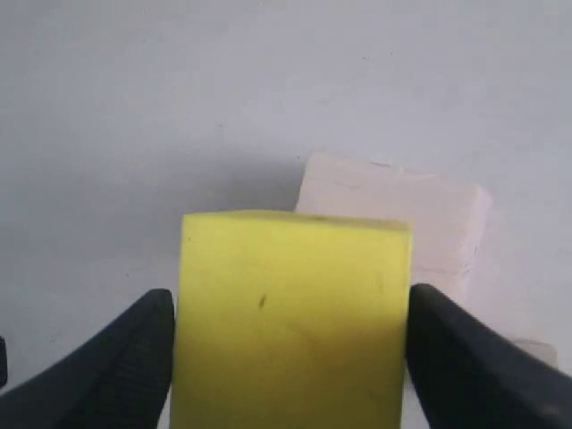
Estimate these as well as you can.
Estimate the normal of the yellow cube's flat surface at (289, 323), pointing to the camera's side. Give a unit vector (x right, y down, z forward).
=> (-0.02, -0.01, -1.00)
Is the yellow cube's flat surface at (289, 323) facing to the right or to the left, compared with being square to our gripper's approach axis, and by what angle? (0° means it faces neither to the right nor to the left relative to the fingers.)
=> 3 degrees left
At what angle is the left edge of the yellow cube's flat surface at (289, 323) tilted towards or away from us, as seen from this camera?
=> 1 degree away
